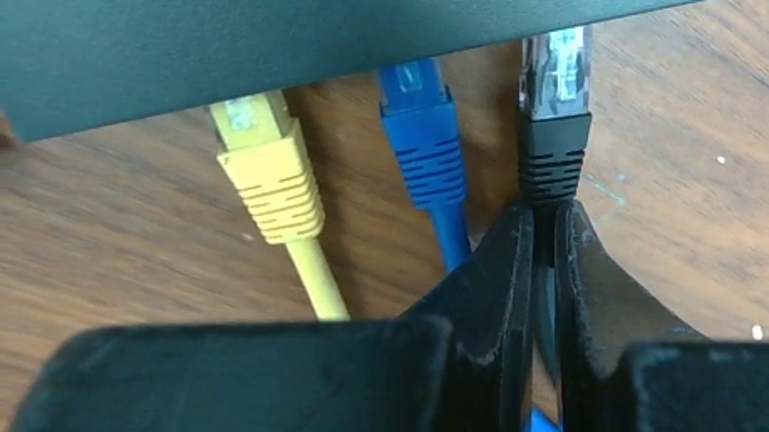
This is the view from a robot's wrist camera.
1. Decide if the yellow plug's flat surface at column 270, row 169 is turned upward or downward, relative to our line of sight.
down
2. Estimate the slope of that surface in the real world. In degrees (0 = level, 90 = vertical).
7 degrees
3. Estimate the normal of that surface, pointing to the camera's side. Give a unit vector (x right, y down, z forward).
x=0.11, y=0.59, z=-0.80
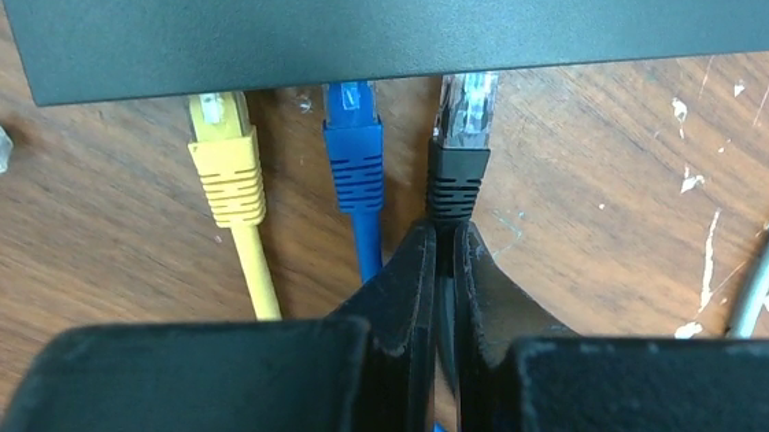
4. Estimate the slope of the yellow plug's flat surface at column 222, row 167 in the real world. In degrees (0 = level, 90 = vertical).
6 degrees
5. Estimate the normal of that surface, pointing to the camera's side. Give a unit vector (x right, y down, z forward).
x=0.18, y=0.49, z=-0.86
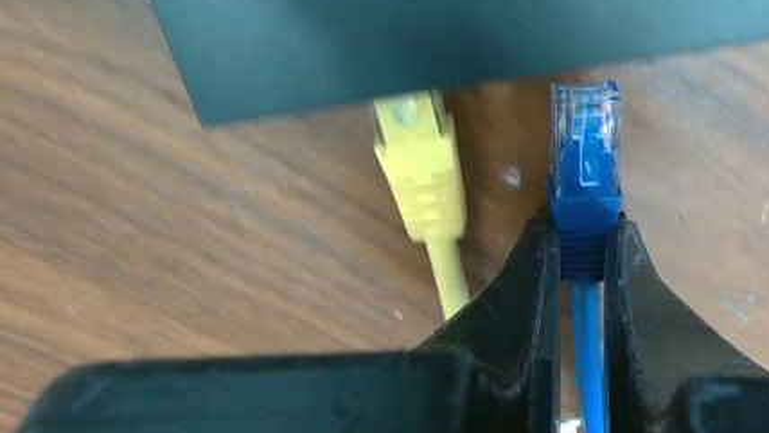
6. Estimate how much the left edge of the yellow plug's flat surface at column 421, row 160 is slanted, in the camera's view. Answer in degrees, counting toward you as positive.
-2
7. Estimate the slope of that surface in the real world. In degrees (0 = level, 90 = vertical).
1 degree
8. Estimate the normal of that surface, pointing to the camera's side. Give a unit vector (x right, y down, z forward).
x=-0.06, y=0.56, z=-0.83
